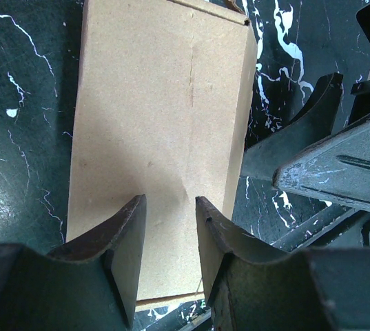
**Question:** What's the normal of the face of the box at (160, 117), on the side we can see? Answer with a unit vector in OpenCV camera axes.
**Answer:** [0.41, 0.18, -0.90]

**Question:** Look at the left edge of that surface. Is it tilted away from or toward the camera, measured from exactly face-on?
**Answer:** toward

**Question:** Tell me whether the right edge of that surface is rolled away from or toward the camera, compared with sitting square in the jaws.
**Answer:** away

